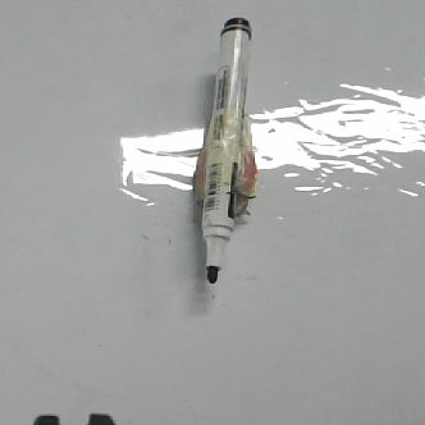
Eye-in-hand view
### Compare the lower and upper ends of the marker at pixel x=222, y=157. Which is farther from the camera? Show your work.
Ends: upper x=236, y=18; lower x=209, y=283
Axis, lower to upper (right, down, forward): (0.08, -0.92, 0.37)
Result: upper

